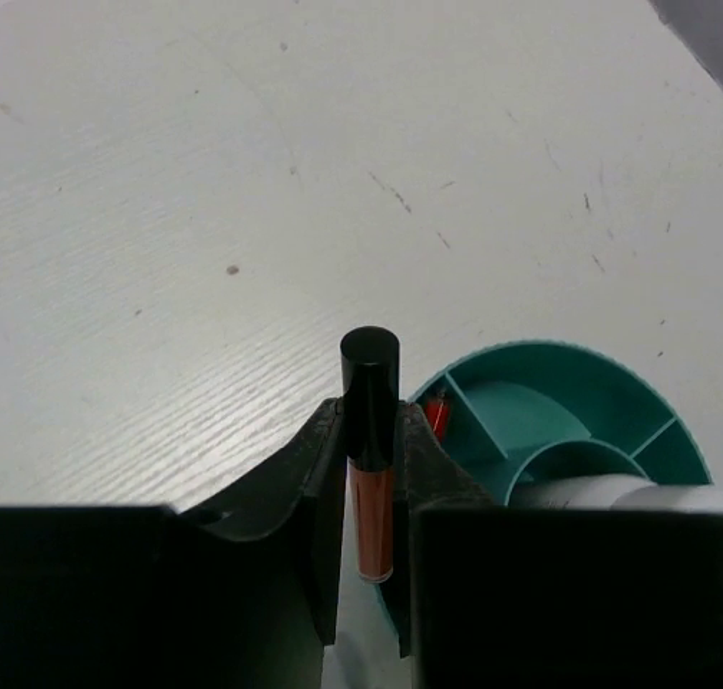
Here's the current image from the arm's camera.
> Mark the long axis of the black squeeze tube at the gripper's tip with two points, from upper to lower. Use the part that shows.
(x=370, y=326) and (x=373, y=582)
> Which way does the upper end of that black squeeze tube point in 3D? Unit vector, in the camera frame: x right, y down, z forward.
[-0.02, -0.81, -0.58]
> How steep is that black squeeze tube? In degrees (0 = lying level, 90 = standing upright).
51°
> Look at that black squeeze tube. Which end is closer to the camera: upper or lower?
the upper end
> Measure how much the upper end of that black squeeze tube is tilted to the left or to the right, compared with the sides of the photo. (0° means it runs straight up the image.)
to the left by 1°
